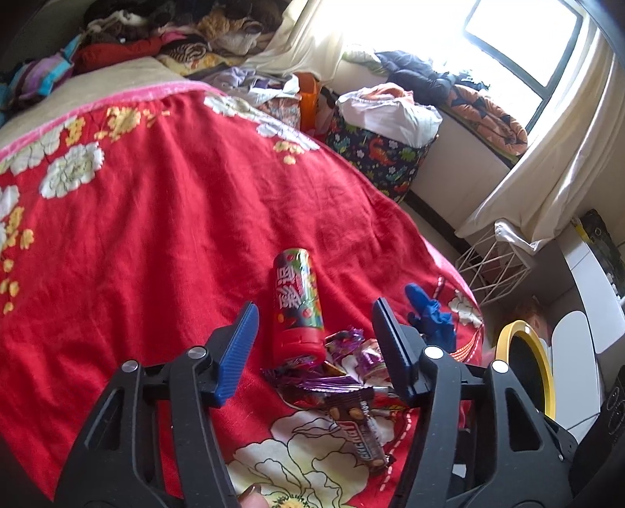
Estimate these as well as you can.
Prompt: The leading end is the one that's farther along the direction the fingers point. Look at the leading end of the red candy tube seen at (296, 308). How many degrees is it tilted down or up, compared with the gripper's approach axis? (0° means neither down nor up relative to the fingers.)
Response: 28 degrees up

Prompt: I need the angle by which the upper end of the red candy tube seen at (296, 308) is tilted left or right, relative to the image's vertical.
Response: 3 degrees left

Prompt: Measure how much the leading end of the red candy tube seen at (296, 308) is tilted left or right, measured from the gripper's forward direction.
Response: 5 degrees left

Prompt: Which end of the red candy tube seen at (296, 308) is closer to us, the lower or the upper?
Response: the lower end

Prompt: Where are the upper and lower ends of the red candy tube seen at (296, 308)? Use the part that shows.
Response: (293, 248) and (300, 368)

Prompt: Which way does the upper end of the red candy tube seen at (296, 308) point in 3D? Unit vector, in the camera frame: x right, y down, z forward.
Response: x=-0.08, y=-0.70, z=0.71

